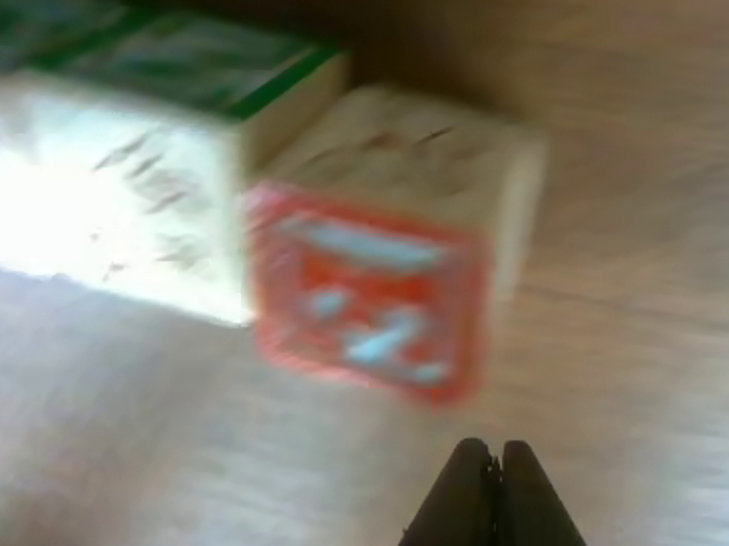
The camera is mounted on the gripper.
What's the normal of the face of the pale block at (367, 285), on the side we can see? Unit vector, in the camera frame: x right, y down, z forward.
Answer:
[-0.37, 0.56, -0.74]
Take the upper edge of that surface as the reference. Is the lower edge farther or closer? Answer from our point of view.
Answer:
Farther
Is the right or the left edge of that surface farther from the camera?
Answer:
Left
